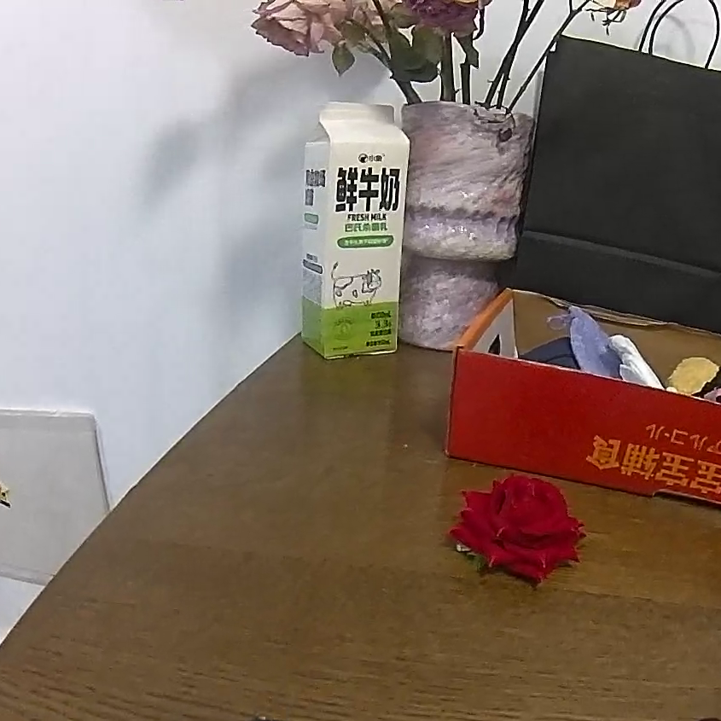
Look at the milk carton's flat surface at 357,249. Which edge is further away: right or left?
right

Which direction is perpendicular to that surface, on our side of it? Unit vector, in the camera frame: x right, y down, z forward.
[0.37, 0.28, -0.89]

